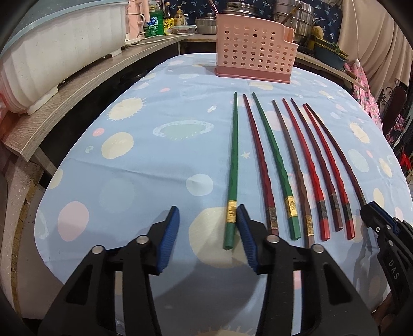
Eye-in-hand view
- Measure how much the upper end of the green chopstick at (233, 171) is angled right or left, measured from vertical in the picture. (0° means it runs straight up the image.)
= right by 2°
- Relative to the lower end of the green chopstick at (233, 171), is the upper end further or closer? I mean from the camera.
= further
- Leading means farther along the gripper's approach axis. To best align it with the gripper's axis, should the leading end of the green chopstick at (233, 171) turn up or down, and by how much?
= turn it down by 38°
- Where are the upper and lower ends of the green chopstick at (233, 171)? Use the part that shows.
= (234, 92) and (228, 250)
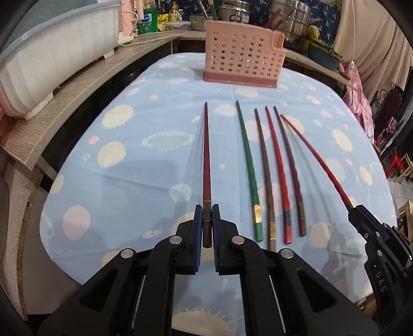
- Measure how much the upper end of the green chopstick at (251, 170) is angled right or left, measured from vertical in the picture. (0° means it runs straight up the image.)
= left by 9°
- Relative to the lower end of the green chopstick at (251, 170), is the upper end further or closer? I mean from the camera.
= further
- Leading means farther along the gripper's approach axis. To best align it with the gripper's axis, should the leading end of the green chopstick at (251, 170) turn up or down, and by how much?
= turn it down by 40°
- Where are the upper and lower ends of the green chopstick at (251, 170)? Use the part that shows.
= (236, 100) and (259, 242)
